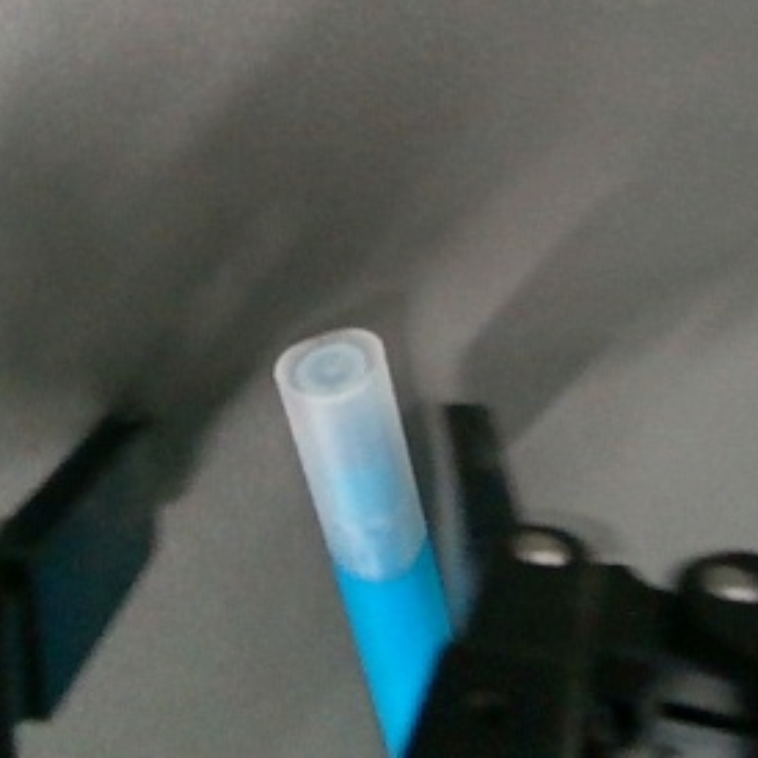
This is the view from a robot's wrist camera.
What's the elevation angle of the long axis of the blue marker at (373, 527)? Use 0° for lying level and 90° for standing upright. 5°.
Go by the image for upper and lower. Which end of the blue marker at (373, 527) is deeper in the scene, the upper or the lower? Lower.
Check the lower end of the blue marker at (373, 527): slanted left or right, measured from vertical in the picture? Right.
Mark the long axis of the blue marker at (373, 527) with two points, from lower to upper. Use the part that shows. (430, 745) and (323, 336)
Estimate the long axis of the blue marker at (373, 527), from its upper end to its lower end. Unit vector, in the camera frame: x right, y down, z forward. (0.20, 0.81, 0.56)
